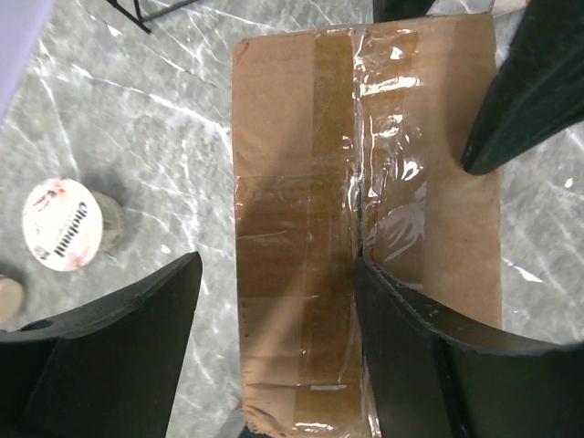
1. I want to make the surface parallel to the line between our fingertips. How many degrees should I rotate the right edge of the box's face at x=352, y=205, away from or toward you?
Turn it away from me by 12°
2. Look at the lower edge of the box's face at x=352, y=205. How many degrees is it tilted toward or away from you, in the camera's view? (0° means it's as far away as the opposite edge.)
Away by 1°
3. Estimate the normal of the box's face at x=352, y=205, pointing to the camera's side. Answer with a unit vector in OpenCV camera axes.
x=-0.22, y=0.05, z=-0.97
